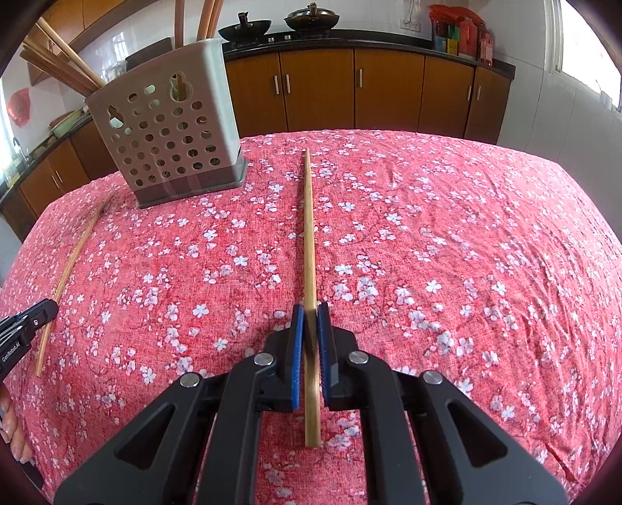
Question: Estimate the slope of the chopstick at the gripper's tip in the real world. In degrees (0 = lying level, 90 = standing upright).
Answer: 1°

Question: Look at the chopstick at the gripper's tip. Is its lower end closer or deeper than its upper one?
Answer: closer

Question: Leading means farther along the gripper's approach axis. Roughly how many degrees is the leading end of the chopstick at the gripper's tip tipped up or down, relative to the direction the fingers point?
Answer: up by 36°

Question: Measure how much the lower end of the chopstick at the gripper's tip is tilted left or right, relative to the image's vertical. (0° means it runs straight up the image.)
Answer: right by 1°

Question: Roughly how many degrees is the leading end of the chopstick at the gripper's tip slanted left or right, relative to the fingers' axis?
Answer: left by 1°

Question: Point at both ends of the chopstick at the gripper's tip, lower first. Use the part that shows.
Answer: <313, 446> and <307, 148>

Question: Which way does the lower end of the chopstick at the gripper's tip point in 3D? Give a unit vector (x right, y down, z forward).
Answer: (0.02, 0.78, -0.63)

